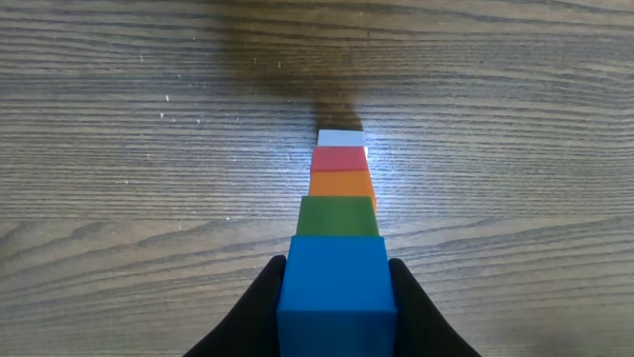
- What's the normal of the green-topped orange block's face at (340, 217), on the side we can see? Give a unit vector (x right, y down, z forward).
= (-0.06, -0.87, -0.50)
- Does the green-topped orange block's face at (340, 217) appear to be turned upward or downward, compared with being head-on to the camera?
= Up
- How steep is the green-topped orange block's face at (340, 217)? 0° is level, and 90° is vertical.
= 85 deg
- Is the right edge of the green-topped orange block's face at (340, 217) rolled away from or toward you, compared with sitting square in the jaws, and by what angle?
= Toward by 3 deg
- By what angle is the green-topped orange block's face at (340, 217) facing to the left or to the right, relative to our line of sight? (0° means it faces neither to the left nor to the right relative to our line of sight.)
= Left by 3 deg
